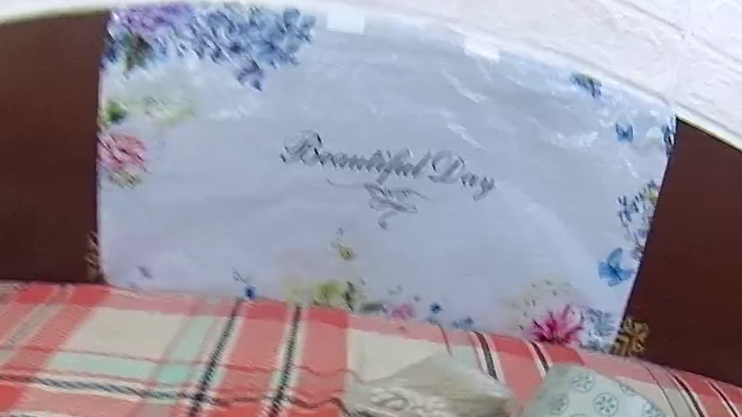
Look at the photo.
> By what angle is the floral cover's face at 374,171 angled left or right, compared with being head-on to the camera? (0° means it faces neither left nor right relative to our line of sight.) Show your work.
Normal (right, down, forward): x=0.05, y=0.18, z=-0.98
Result: right by 3 degrees
